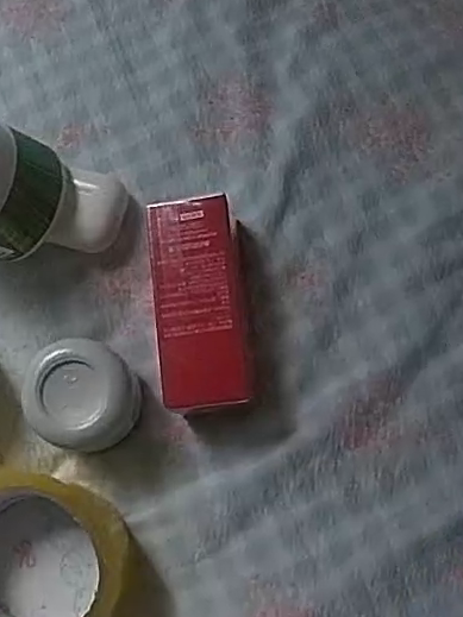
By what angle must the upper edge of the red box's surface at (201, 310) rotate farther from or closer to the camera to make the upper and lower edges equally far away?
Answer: turn it 11° closer to the camera
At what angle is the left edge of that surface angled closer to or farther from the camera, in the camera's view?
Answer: 7° farther
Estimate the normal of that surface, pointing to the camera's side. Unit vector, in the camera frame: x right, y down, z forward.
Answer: [-0.09, -0.19, -0.98]
